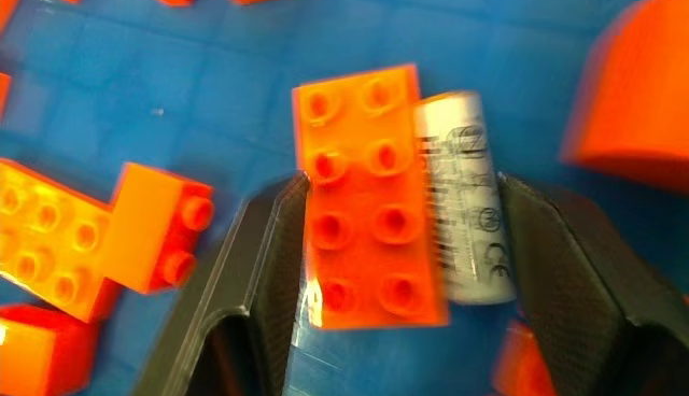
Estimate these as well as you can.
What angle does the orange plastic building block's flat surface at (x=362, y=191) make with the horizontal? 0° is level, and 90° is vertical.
1°
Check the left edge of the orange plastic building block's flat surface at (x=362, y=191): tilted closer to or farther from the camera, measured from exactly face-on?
Farther from the camera
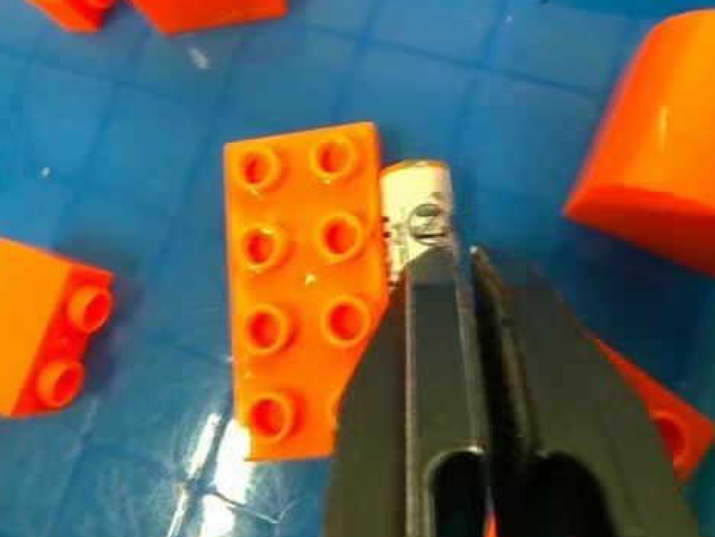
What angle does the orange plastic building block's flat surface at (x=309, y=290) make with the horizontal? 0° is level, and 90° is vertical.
4°
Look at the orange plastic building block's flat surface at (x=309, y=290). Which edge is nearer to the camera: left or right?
The right edge
